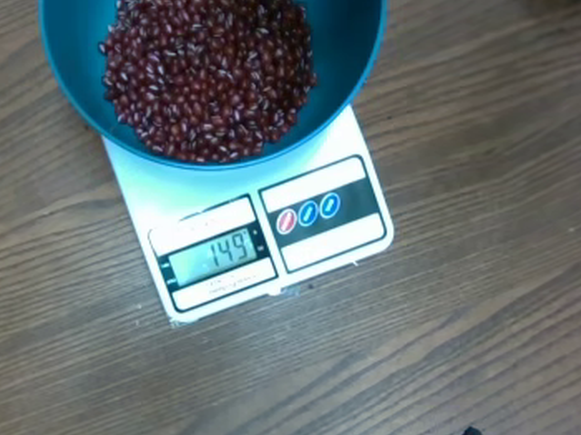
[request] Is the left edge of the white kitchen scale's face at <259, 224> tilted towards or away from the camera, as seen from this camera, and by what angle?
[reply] Towards the camera by 7°.
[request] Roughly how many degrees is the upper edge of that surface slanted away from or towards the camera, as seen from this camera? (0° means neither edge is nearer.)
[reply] Away from the camera by 2°.
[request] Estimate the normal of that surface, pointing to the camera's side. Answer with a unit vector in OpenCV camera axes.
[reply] [0.17, -0.05, -0.98]
